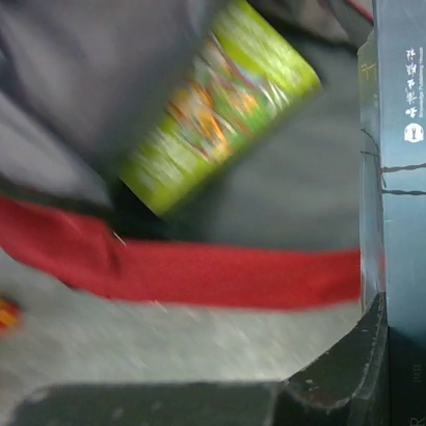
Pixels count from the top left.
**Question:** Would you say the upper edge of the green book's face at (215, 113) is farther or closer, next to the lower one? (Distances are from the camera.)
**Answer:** Farther.

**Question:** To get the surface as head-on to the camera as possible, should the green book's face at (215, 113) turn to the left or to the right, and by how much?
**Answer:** Turn it to the right by 20 deg.

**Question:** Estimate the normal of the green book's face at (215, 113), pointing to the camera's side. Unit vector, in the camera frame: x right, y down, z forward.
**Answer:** x=-0.33, y=-0.17, z=-0.93

